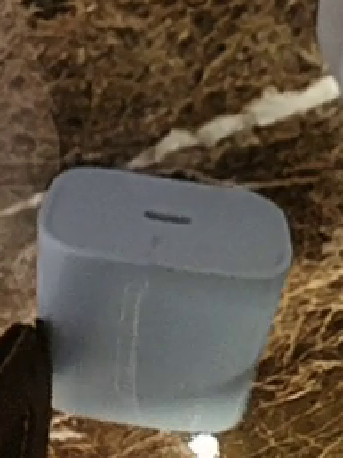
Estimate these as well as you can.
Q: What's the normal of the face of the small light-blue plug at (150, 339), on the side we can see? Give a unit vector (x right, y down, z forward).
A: (-0.04, 0.53, -0.85)
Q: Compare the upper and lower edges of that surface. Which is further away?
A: Lower.
